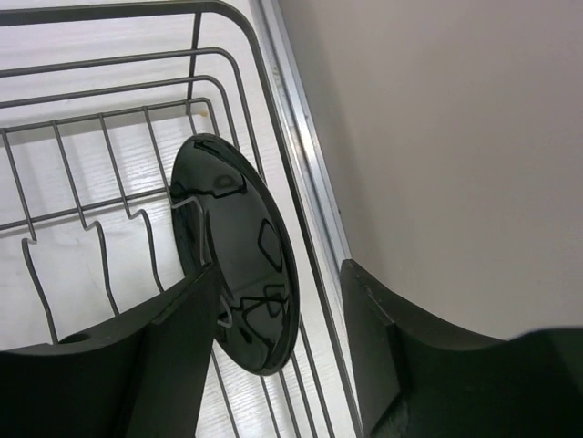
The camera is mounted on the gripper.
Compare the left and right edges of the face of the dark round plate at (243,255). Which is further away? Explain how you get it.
Normal (right, down, forward): x=-0.73, y=0.20, z=-0.65
Result: left

